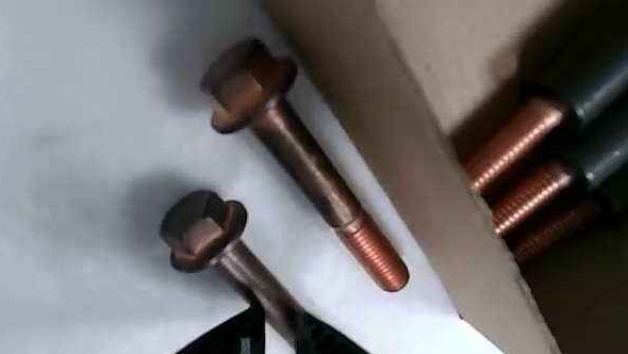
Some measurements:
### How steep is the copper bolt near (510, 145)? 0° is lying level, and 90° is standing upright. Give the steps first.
Ends: right (555, 103); left (469, 184)
Axis, left to right (right, down, forward): [0.66, -0.72, -0.21]
Up: [0.33, 0.26, -0.91]
Result: 13 deg.

